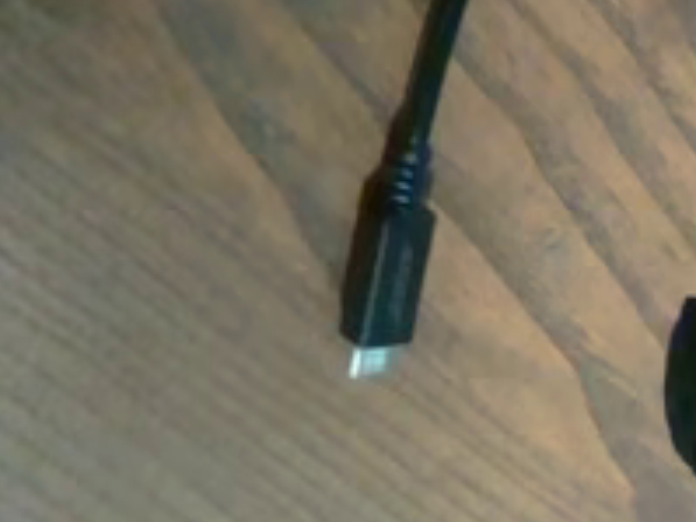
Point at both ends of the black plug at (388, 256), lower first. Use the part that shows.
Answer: (366, 380) and (409, 137)
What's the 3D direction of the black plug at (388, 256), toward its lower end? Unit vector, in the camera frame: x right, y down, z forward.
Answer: (-0.17, 0.91, 0.39)
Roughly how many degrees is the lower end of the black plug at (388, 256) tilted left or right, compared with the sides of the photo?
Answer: 10 degrees left
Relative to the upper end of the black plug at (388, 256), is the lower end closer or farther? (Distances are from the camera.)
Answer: farther
